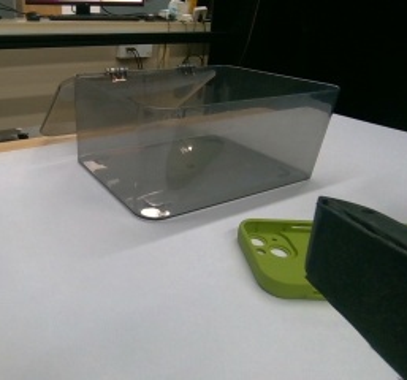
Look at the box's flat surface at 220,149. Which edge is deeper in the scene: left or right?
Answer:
the right edge
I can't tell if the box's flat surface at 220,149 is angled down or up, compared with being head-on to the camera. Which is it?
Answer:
down
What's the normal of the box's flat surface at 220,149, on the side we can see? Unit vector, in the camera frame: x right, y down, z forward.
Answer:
x=0.62, y=0.44, z=-0.65
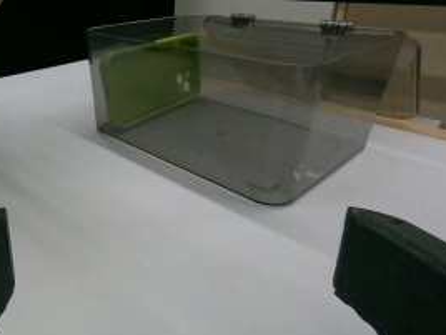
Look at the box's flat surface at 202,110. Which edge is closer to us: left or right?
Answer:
the right edge
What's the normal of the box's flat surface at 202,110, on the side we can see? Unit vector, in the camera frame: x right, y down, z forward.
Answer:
x=-0.61, y=0.34, z=-0.72
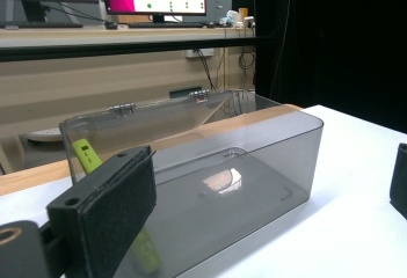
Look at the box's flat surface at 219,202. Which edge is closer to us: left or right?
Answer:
the left edge
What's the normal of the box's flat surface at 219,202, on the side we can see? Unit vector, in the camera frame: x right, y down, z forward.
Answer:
x=0.46, y=0.39, z=-0.79
